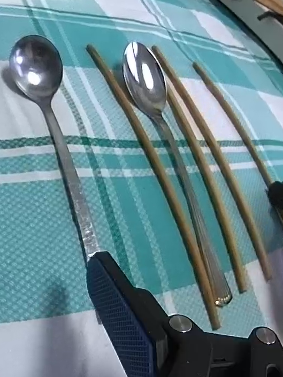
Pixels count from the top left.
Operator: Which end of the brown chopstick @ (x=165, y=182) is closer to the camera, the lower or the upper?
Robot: The lower end
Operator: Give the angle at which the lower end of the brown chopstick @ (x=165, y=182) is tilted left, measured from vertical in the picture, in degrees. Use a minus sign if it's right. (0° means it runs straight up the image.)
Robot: -24
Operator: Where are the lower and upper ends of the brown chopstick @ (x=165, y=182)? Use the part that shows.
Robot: (x=216, y=329) and (x=88, y=44)
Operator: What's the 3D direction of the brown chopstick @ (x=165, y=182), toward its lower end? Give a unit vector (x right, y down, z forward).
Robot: [0.37, 0.84, -0.40]
